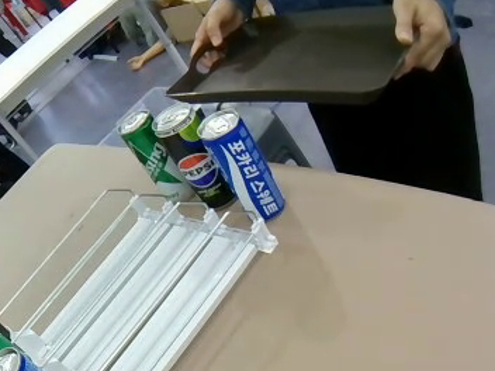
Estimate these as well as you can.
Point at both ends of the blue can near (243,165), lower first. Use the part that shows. (272,218) and (213,113)
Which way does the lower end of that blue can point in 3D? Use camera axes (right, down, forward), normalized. [0.42, 0.77, 0.48]
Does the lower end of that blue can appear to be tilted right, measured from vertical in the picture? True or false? true
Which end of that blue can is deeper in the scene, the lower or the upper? the lower end
